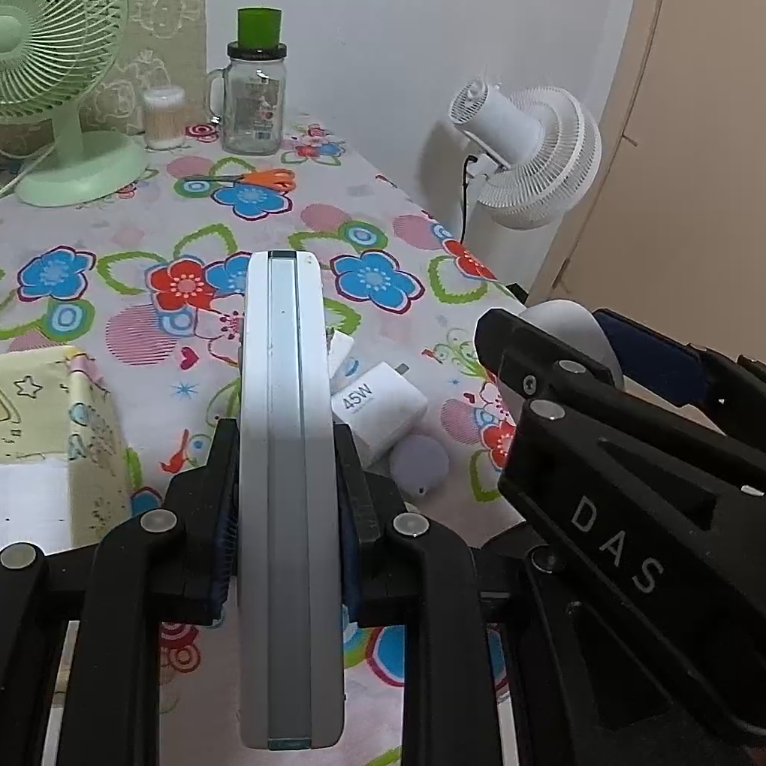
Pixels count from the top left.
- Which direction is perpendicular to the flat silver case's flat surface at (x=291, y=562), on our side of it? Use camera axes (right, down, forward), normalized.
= [0.15, -0.53, -0.83]
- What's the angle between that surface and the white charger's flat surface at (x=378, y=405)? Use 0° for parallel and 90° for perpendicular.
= 7 degrees
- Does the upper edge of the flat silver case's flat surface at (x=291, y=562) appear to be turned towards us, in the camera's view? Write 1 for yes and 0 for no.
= 0
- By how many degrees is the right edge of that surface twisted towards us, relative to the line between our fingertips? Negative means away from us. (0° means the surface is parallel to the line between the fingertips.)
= 3
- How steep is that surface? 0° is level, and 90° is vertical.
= 7 degrees
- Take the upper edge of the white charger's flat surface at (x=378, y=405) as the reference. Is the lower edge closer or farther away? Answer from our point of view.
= closer
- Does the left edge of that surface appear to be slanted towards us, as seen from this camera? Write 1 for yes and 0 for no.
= 1
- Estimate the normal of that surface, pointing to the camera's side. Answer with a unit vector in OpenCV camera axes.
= [0.26, -0.57, -0.78]
